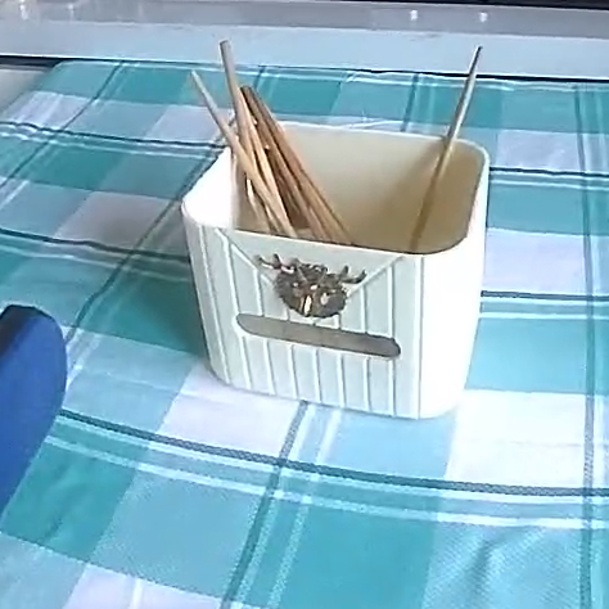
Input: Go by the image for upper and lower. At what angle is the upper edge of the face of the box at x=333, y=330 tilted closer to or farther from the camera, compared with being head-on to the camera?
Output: Closer by 44 deg
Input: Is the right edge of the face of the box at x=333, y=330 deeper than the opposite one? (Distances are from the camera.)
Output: No
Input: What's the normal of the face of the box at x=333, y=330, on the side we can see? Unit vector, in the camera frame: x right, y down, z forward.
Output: x=-0.30, y=0.64, z=-0.71
